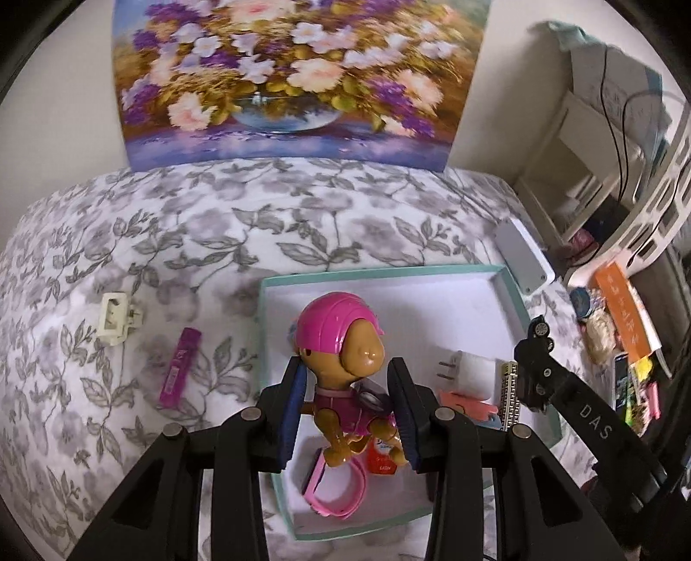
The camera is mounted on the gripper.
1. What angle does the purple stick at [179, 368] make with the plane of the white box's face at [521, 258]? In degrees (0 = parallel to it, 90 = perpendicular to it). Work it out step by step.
Ends: upper [194, 328]; lower [166, 410]
Axis, lower to upper (right, down, forward): [0.16, -0.81, 0.57]
Other normal: [-0.94, 0.07, -0.35]
Result: 24°
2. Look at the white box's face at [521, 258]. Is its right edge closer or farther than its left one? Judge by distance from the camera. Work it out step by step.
Normal (right, down, forward): [-0.94, 0.07, -0.35]
Result: closer
